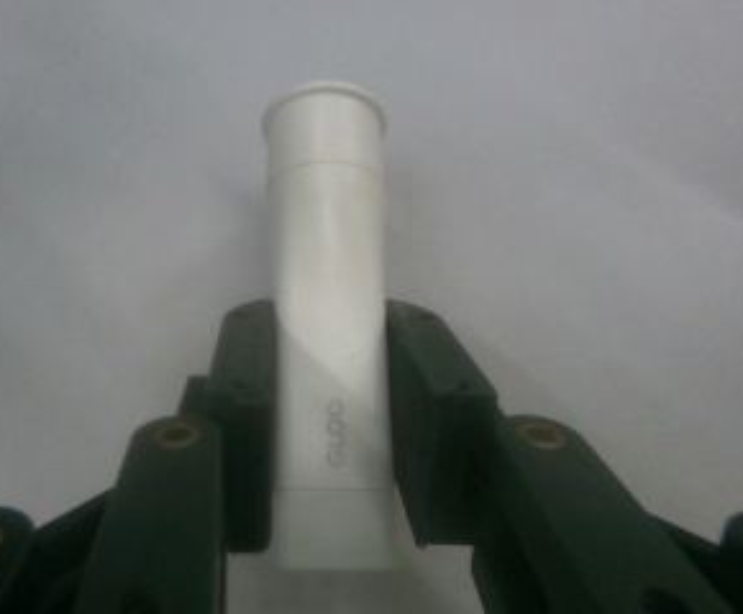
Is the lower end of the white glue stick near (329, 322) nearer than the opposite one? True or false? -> True
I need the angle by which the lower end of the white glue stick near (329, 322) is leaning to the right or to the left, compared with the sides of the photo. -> To the right by 3 deg
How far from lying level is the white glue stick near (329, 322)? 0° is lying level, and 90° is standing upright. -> 15 deg
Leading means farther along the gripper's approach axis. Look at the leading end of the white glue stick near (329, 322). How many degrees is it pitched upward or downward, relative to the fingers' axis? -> Upward by 62 deg
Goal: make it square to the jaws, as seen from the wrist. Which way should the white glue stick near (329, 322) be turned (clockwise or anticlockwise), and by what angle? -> Turn it clockwise by 3 deg
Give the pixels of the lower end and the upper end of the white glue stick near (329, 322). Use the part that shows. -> (342, 569) and (316, 83)
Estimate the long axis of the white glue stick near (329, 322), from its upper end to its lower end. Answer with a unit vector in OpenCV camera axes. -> (0.06, 0.99, -0.16)
